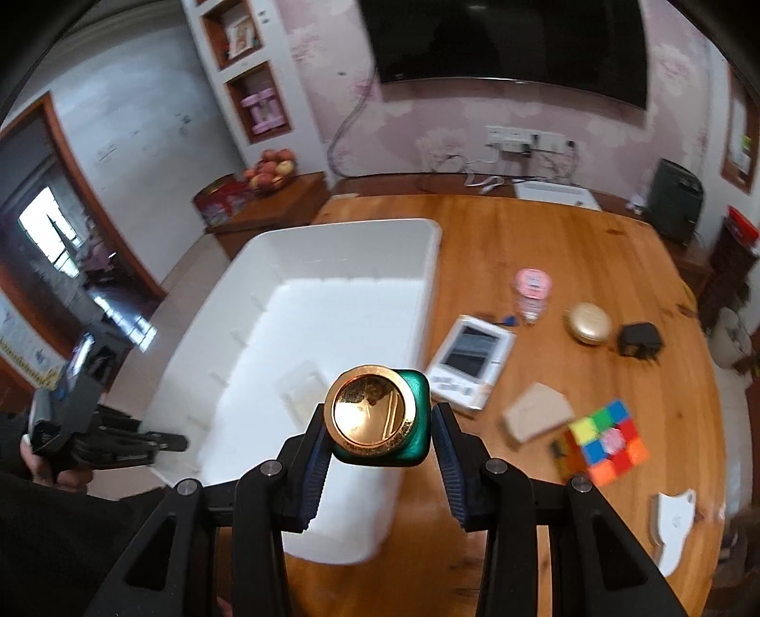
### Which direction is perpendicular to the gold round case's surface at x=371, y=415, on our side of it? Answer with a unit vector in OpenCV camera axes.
[-0.09, -0.49, -0.87]

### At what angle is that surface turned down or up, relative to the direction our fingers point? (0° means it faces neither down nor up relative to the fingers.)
Up by 39°

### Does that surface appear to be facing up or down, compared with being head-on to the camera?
Up

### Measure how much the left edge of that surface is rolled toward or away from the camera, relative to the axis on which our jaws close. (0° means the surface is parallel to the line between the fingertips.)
Away by 4°

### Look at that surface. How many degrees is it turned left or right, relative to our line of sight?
Left by 7°

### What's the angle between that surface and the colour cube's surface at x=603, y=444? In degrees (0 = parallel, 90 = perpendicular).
14°

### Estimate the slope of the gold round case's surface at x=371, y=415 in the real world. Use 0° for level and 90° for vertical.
14°

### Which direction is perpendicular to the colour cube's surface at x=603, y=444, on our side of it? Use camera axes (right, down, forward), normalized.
[-0.21, -0.65, -0.73]

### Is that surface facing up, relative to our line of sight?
Yep

